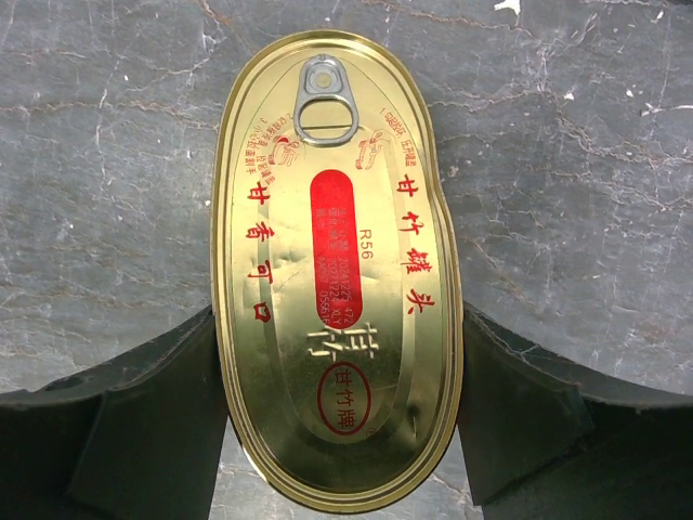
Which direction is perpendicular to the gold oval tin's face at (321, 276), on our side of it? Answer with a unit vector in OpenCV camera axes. (0.01, -0.26, -0.97)
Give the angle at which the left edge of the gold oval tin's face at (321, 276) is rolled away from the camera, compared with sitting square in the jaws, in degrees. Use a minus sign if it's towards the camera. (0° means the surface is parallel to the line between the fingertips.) 0
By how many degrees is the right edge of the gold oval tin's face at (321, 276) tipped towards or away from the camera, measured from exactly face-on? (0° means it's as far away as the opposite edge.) 3 degrees towards
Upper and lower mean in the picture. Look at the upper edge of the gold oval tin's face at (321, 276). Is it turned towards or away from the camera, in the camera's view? Away
